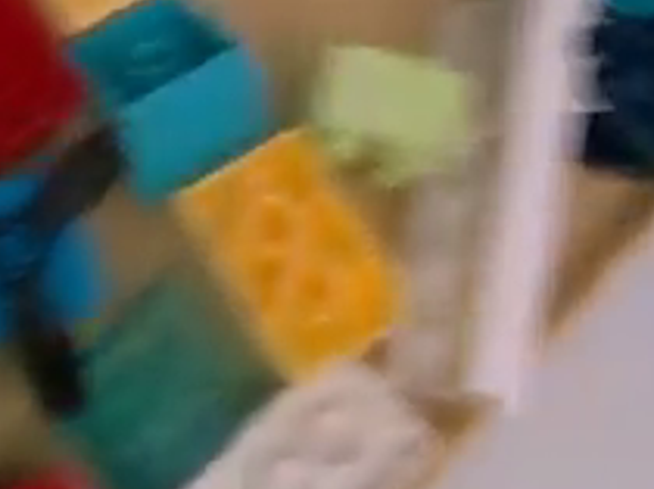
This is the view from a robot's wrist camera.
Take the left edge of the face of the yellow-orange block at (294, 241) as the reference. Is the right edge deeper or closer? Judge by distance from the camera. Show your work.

Normal (right, down, forward): x=0.29, y=-0.10, z=-0.95
Result: deeper

